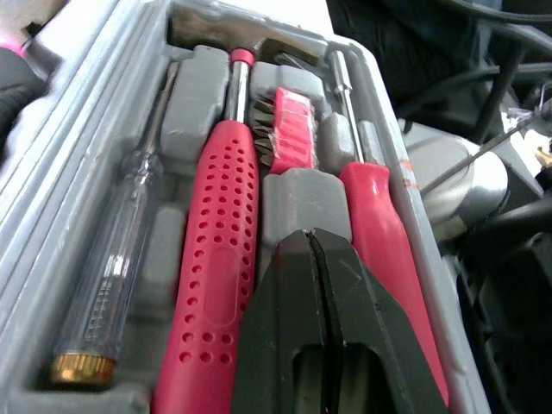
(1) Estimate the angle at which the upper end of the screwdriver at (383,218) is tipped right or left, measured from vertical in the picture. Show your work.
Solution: Ends: upper (331,52); lower (439,405)
Result: left by 17°
